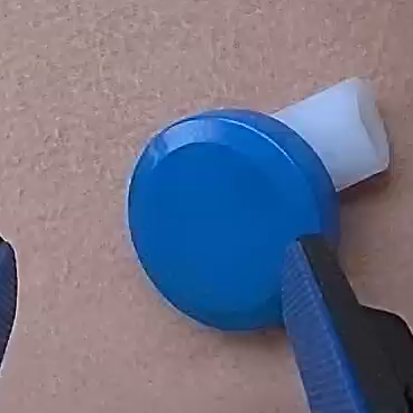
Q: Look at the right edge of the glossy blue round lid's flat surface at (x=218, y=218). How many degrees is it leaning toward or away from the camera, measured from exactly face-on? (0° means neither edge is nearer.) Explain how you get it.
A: Normal (right, down, forward): [-0.51, 0.23, -0.83]
Result: 31 degrees toward
